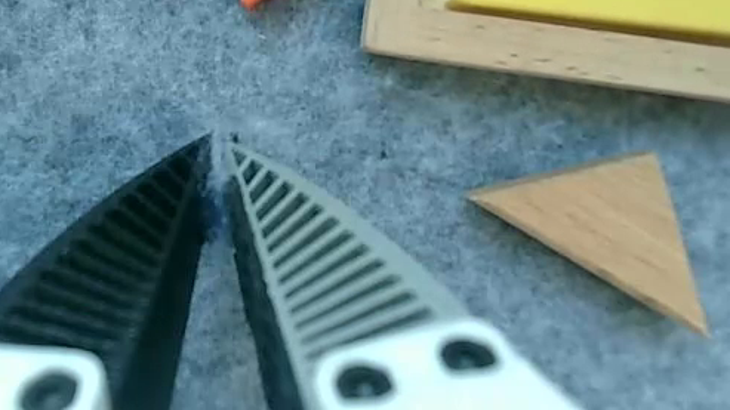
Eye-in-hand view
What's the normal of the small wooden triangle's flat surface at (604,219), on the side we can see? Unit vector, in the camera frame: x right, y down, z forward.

[0.06, 0.10, -0.99]

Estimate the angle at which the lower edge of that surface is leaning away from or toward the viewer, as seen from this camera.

6° away from the viewer

